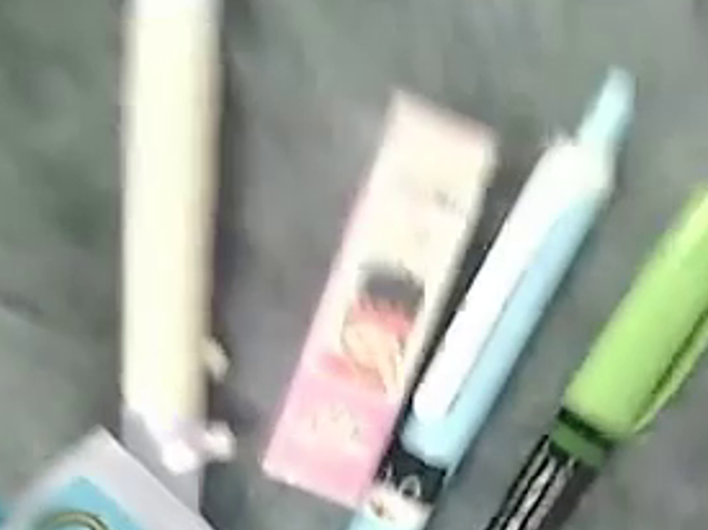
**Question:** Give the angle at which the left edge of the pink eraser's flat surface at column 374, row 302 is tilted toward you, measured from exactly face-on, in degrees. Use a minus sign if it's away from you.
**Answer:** -4

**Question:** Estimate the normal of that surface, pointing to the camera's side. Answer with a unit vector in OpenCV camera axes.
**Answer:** [-0.08, -0.04, -1.00]

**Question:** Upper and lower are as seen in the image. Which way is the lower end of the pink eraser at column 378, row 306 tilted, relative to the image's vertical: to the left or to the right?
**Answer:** Left.

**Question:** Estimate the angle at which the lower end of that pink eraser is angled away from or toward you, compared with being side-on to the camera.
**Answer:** Away by 1°.

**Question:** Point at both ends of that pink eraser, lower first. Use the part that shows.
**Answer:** column 307, row 489 and column 452, row 113

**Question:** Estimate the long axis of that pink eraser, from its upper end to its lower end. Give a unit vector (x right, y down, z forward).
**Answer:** [-0.37, 0.93, 0.00]

